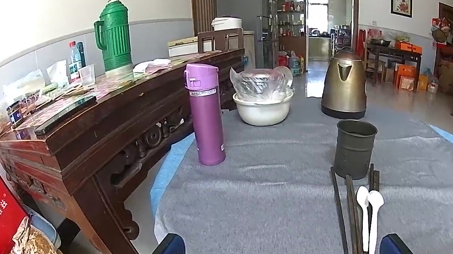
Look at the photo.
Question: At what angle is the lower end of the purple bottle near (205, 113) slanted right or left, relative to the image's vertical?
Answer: right by 7 deg

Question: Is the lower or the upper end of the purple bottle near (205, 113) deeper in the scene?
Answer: the lower end

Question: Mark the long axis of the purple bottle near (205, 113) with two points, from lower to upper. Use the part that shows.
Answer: (213, 165) and (200, 61)

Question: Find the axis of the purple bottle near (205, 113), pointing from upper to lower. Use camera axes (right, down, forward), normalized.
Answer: (0.10, 0.91, 0.40)

